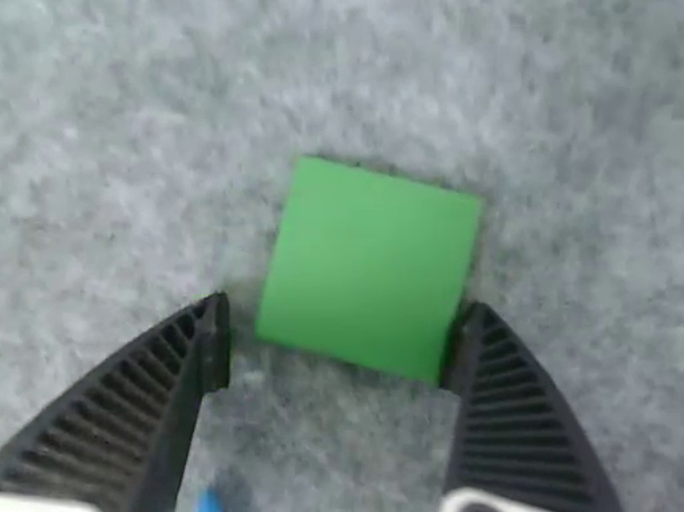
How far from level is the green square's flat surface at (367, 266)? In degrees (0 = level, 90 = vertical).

2°.

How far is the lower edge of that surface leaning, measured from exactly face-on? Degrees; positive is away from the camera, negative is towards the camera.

3

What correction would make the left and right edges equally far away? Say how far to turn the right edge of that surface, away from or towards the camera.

Turn it towards the camera by 6°.

